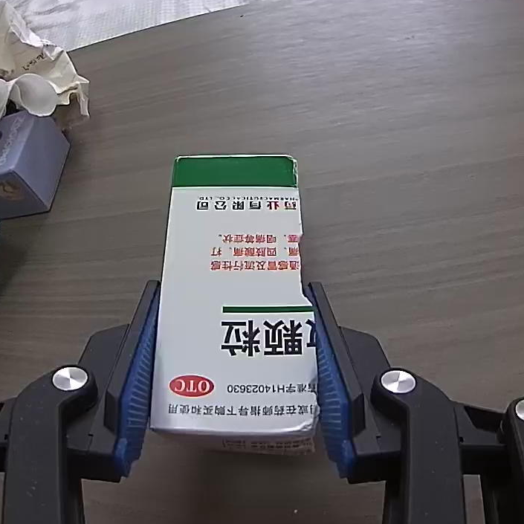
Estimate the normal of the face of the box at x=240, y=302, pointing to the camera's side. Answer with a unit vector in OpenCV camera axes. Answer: (0.02, -0.44, -0.90)
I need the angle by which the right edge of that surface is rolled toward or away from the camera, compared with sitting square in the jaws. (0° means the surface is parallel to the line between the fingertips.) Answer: toward by 2°
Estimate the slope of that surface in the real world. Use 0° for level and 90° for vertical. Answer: 14°
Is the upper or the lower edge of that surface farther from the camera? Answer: upper
